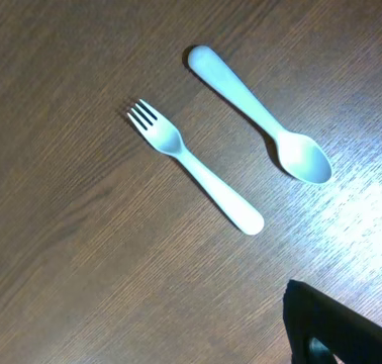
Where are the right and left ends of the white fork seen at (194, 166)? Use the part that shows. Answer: (260, 230) and (132, 106)
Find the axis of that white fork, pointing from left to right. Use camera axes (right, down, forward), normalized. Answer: [0.69, 0.69, 0.22]
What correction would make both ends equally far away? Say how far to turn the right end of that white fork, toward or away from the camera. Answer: Turn it toward the camera by 12 degrees.
